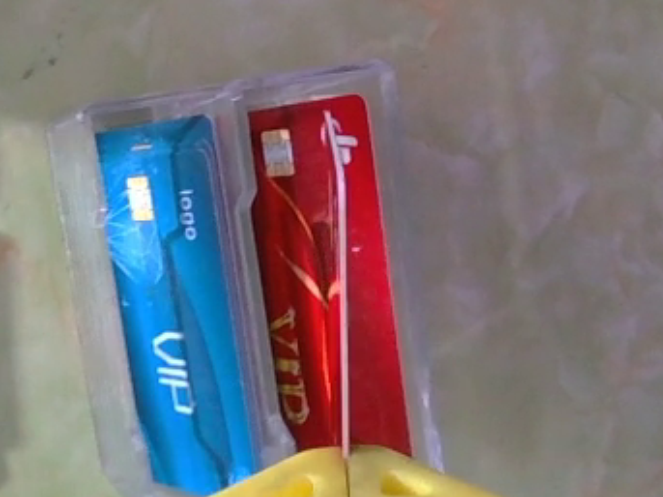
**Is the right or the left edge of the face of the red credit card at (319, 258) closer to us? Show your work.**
Normal (right, down, forward): [-0.28, 0.16, -0.95]
Result: the right edge

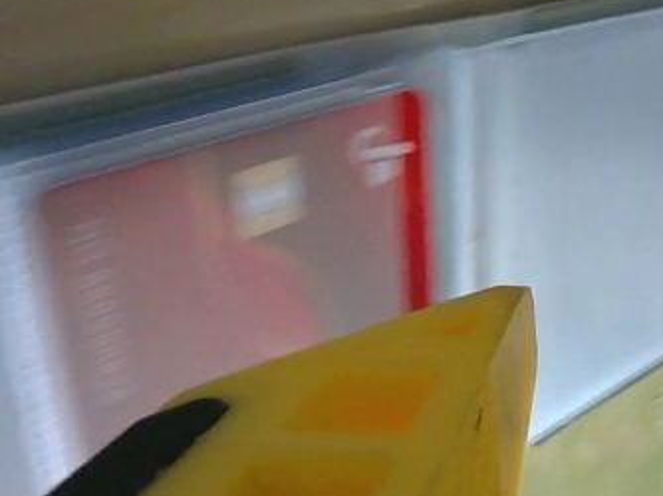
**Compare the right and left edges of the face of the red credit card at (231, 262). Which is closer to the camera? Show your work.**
Normal (right, down, forward): [0.44, 0.43, -0.79]
Result: the left edge

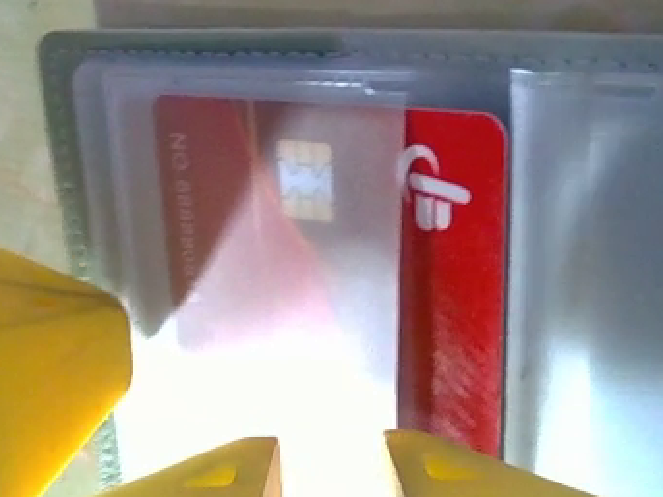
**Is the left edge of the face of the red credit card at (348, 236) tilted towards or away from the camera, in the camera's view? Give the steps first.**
Normal (right, down, forward): [-0.54, 0.35, -0.76]
Result: away from the camera

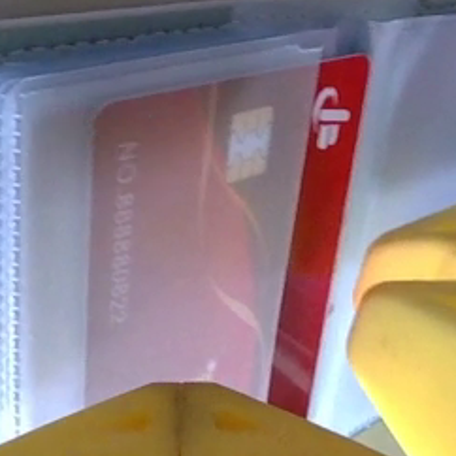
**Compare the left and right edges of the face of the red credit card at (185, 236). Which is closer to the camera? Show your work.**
Normal (right, down, forward): [0.69, 0.38, -0.62]
Result: the left edge

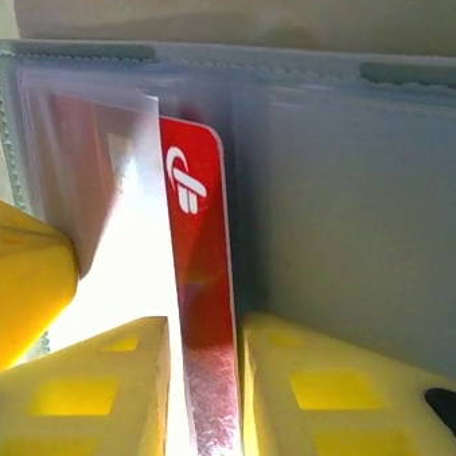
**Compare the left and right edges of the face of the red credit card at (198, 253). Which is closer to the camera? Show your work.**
Normal (right, down, forward): [-0.61, 0.39, -0.69]
Result: the right edge

